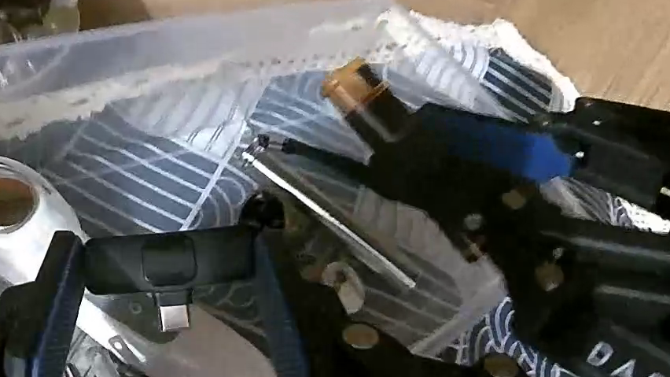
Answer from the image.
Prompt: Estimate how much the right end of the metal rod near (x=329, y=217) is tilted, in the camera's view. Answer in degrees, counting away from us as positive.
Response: 2

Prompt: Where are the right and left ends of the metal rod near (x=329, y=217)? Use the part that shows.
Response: (x=413, y=288) and (x=245, y=146)

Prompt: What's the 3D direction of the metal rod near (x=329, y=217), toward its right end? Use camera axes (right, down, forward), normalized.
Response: x=0.77, y=0.63, z=0.00

